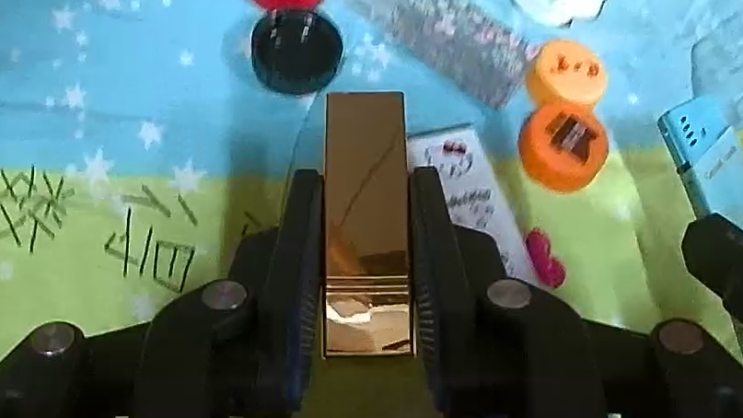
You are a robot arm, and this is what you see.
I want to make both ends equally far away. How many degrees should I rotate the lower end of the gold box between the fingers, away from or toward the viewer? Turn it 17° away from the viewer
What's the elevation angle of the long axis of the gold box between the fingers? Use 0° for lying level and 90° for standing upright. 5°
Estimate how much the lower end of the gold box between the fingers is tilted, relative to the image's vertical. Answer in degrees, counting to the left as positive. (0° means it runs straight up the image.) 2
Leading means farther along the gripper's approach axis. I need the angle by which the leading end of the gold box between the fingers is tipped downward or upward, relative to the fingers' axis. 40° up
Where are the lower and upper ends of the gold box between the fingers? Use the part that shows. x=361, y=359 and x=369, y=92
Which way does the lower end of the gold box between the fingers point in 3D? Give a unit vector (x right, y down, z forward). [-0.02, 0.95, -0.30]
